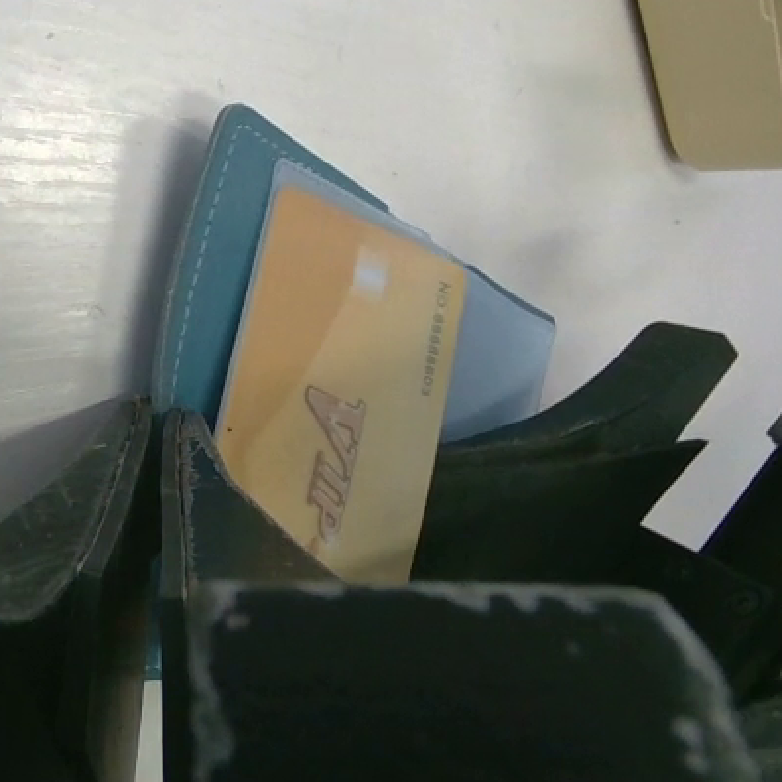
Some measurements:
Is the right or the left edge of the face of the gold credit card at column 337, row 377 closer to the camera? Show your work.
Normal (right, down, forward): (0.69, 0.06, -0.72)
Result: left
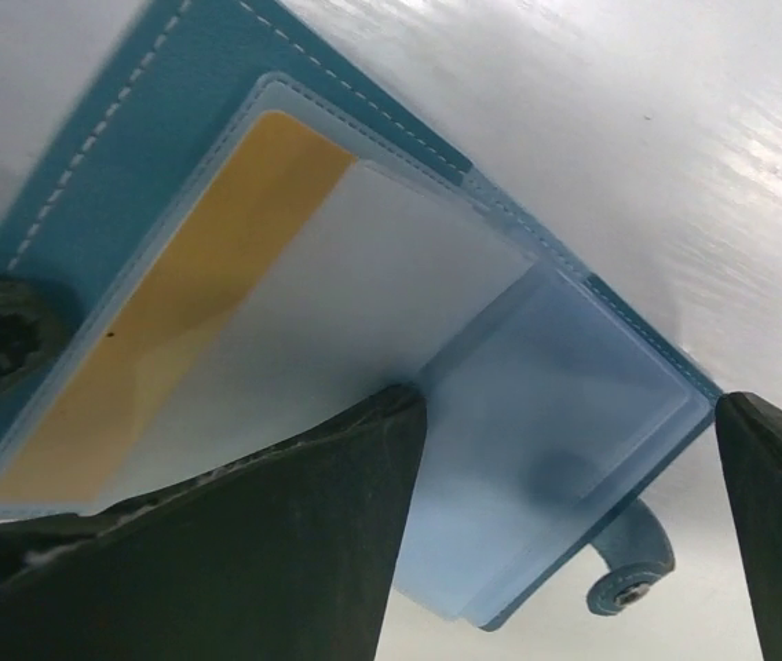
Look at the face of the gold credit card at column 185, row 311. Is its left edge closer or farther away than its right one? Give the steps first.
Normal (right, down, forward): (0.44, 0.60, -0.67)
Result: closer
